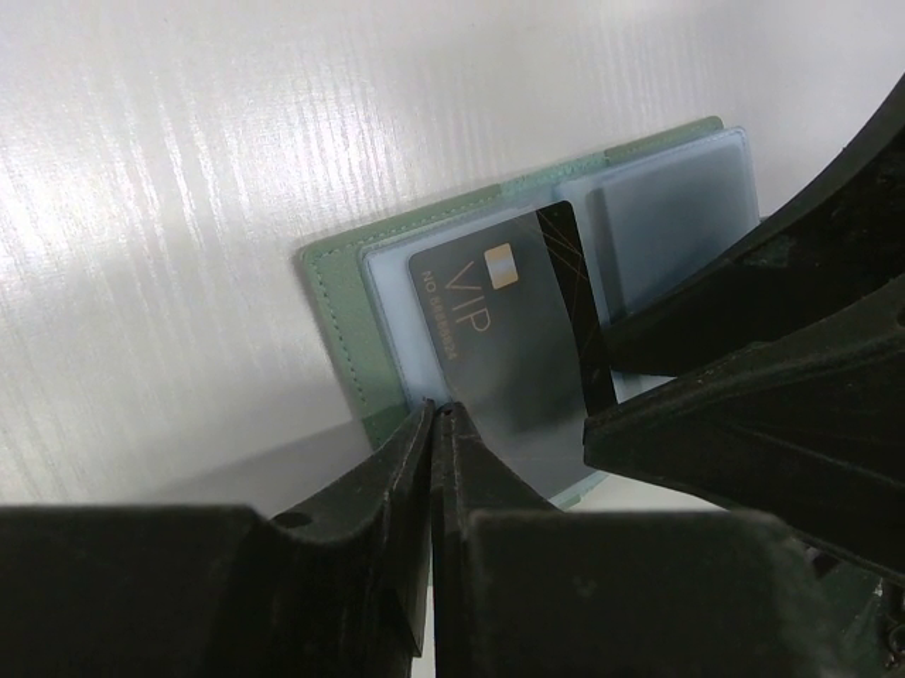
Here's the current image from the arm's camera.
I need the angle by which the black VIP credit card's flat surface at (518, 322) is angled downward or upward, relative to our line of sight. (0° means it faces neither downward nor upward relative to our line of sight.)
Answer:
Down by 5 deg
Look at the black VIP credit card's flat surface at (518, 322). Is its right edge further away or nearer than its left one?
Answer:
Further away
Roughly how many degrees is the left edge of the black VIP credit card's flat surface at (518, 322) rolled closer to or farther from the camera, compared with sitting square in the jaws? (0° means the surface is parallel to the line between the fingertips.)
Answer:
Closer by 25 deg
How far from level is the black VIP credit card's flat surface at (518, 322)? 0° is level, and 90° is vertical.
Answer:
4 deg
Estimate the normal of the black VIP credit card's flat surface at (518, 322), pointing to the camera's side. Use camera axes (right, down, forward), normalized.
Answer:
[0.41, 0.11, -0.91]
